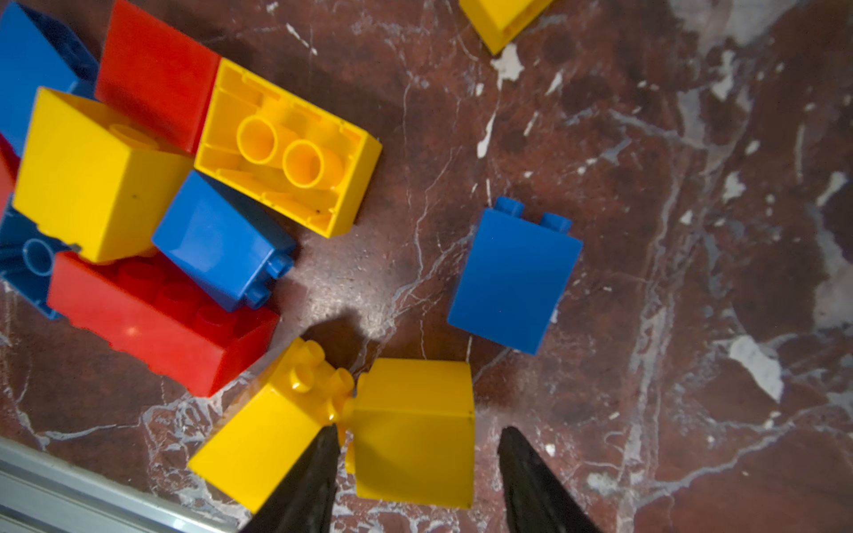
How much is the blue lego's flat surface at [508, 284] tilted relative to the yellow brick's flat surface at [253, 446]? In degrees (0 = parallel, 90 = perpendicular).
1°
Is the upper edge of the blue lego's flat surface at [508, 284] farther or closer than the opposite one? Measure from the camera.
closer
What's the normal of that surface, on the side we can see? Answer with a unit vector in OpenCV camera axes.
(-0.09, 0.19, -0.98)
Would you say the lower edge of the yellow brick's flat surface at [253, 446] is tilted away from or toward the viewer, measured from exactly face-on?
away from the viewer
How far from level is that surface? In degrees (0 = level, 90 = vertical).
1°
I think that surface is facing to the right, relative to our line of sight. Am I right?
no
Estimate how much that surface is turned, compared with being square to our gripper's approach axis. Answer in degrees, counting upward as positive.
16
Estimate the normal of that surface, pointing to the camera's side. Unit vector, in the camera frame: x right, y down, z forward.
(-0.10, 0.19, -0.98)
